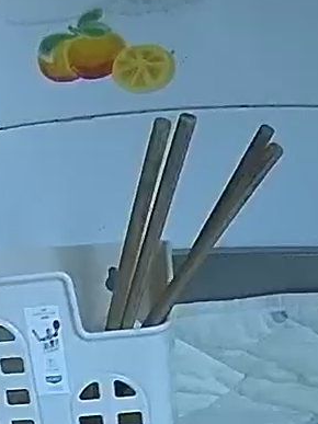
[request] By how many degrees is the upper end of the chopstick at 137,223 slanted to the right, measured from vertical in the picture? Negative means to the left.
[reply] 14
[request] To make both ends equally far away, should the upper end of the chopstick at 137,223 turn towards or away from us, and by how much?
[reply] Turn it away from us by 39 degrees
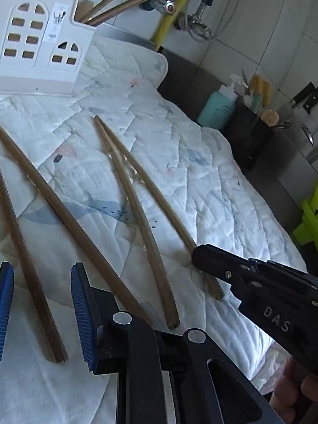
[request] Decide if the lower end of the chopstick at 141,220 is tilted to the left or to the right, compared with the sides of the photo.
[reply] Right
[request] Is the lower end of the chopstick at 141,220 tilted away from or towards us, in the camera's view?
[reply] Towards
